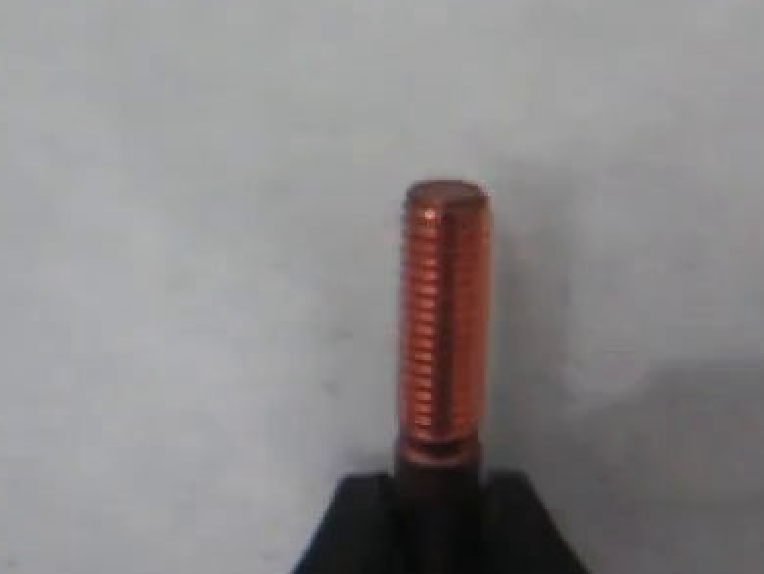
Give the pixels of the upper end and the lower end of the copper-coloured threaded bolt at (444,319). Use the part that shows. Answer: (452,181) and (435,462)
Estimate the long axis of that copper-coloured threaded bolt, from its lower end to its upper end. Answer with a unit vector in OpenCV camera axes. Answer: x=0.04, y=-0.96, z=-0.26
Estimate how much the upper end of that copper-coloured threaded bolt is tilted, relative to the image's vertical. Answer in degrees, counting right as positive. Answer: 3
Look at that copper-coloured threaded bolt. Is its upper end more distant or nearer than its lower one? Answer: nearer
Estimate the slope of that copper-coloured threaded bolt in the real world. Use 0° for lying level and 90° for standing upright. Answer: 10°
